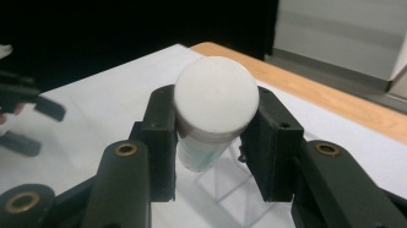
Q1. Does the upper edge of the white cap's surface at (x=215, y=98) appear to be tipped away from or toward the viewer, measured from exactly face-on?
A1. Away.

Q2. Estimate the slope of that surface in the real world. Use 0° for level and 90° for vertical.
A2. 40 deg.

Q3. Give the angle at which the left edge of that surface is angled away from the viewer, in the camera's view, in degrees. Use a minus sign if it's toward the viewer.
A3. -6

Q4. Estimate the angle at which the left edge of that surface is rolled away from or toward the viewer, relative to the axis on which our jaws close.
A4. Away by 1 deg.

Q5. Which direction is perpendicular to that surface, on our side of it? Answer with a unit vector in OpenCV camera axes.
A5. [0.05, -0.25, -0.97]

